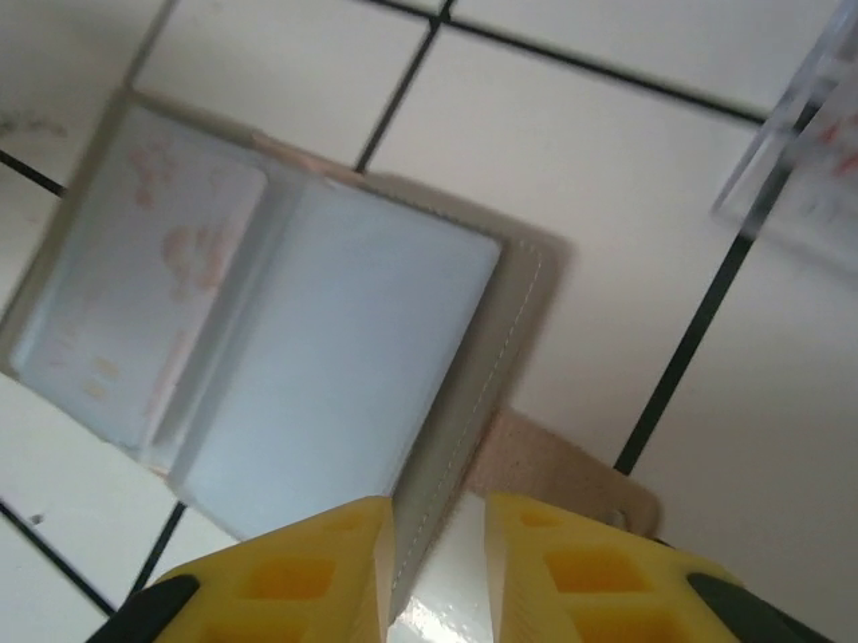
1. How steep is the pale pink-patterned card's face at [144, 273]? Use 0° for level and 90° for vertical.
2°
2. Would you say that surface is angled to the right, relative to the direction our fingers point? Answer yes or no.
no
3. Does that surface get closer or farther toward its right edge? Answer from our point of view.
closer
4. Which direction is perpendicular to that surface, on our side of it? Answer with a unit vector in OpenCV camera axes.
(-0.31, -0.15, -0.94)
